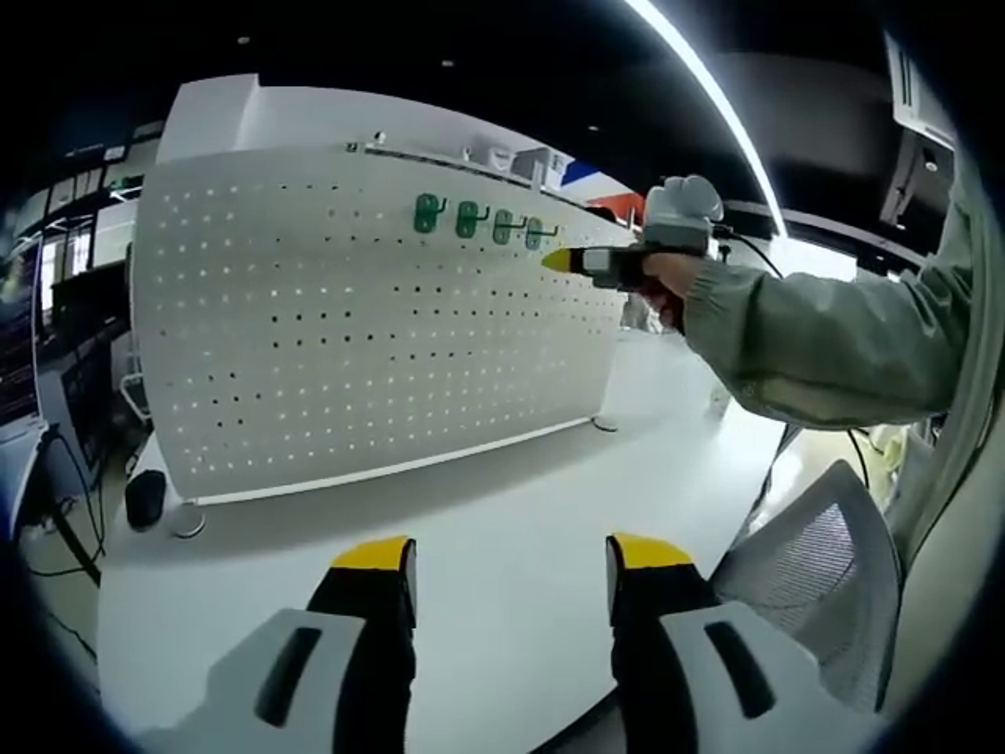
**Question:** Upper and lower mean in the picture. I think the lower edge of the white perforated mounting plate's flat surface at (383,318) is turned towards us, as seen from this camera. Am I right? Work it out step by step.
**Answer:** Normal (right, down, forward): x=0.59, y=0.34, z=-0.74
Result: nope

